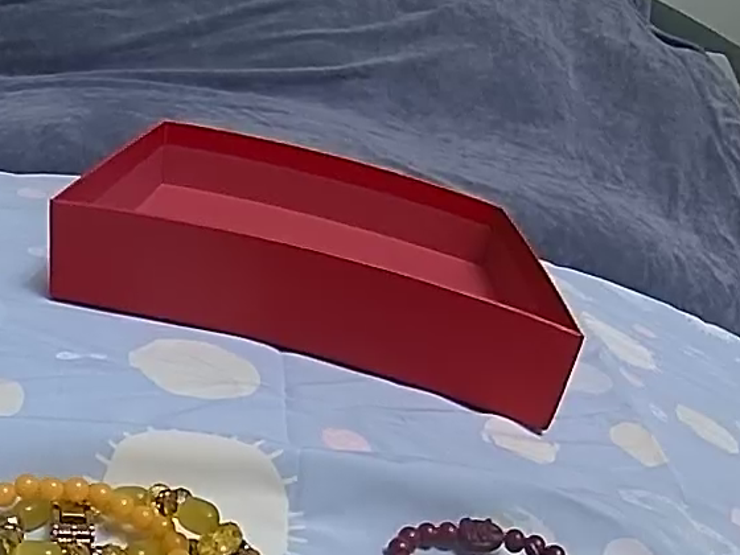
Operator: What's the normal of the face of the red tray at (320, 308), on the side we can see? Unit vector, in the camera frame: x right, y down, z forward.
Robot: x=0.01, y=0.28, z=-0.96
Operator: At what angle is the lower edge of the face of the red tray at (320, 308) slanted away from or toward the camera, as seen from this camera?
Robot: 19 deg away from the camera
